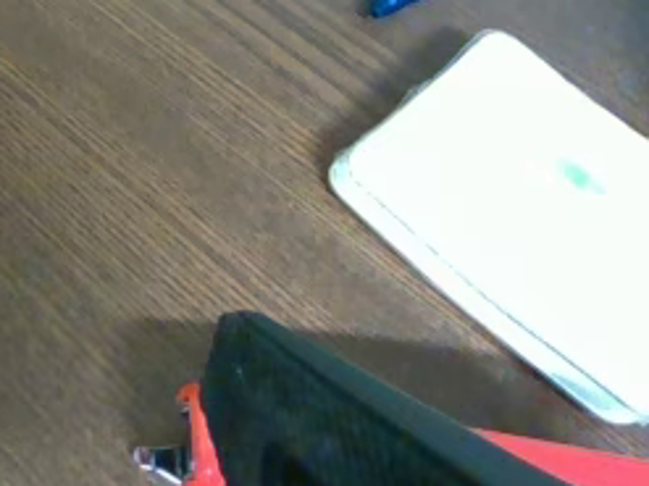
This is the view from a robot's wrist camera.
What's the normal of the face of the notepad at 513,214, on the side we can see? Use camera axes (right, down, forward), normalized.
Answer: [0.47, -0.39, -0.79]
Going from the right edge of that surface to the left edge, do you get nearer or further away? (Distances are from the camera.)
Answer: nearer
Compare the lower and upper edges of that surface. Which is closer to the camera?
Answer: the lower edge
